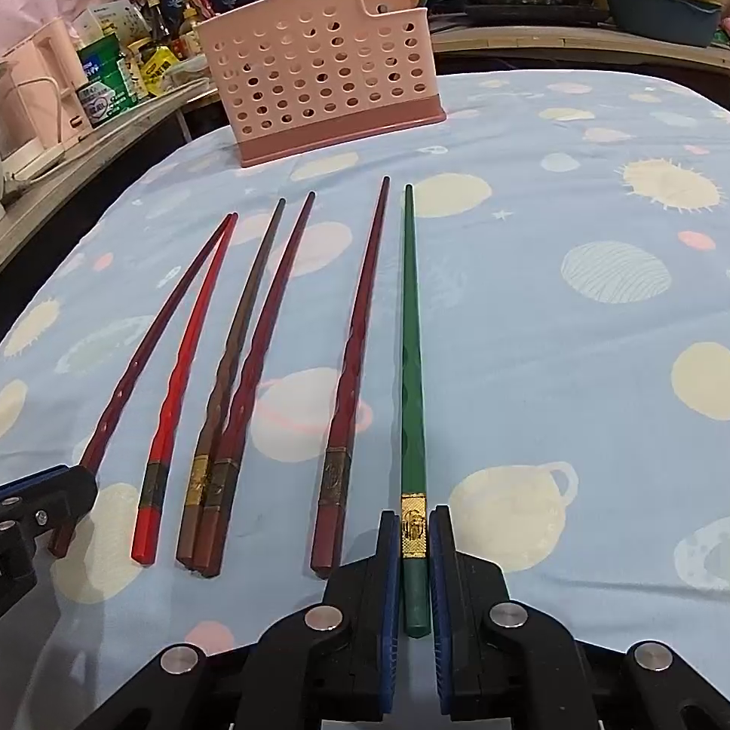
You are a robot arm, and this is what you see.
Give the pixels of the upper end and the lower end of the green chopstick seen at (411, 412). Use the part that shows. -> (408, 185) and (416, 639)
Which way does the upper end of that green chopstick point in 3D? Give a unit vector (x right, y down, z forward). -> (0.05, -0.71, 0.70)
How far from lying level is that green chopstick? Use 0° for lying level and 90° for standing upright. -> 1°.
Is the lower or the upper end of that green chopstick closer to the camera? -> The lower end.
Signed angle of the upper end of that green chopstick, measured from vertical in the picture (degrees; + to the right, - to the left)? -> -1
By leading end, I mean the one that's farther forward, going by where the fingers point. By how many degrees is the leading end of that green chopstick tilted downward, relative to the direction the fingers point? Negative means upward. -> -36
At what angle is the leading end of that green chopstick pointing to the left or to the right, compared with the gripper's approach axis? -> 2° to the left.
